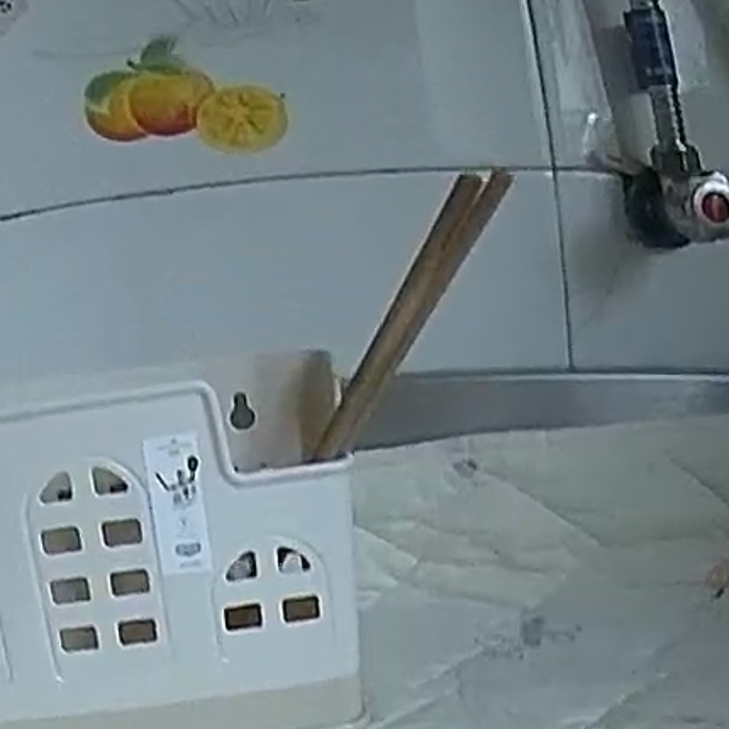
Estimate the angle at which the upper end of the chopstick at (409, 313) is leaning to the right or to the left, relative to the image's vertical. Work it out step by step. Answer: Ends: upper (495, 162); lower (321, 466)
Result: 30 deg right
